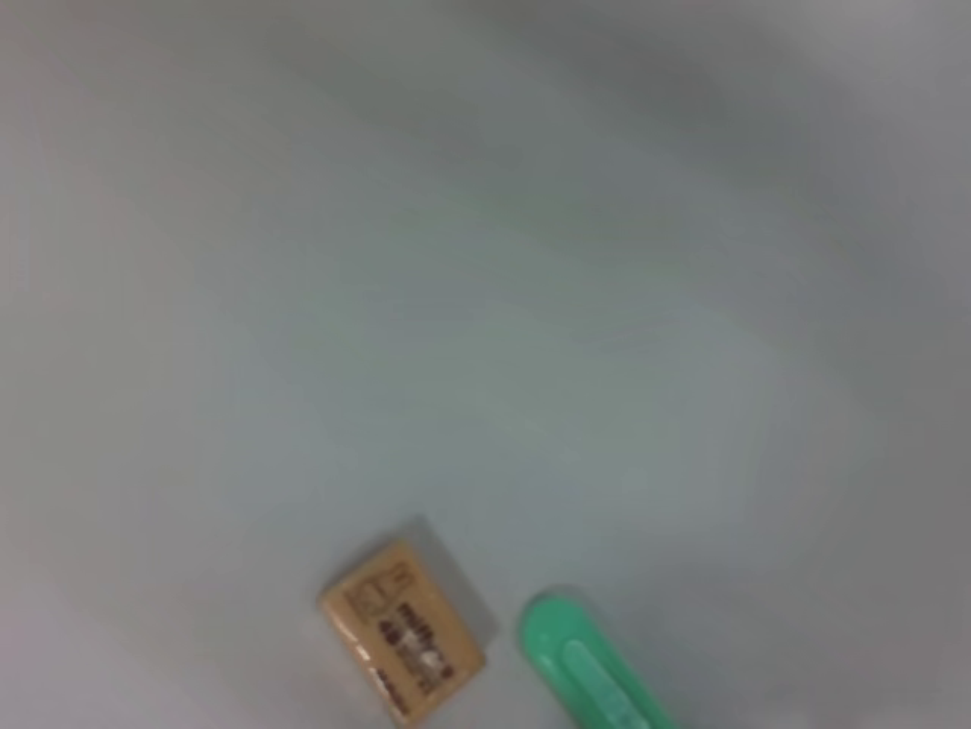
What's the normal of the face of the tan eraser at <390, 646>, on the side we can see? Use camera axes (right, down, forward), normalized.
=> (0.17, -0.26, -0.95)
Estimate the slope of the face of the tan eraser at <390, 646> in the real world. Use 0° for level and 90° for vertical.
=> 3 degrees.
